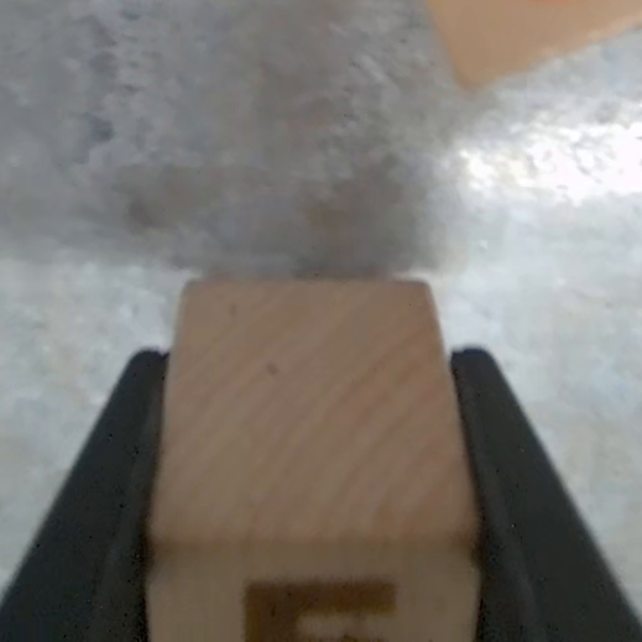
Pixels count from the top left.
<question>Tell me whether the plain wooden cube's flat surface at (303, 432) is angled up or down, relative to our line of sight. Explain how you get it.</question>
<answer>Normal (right, down, forward): [0.08, -0.70, -0.71]
Result: up</answer>
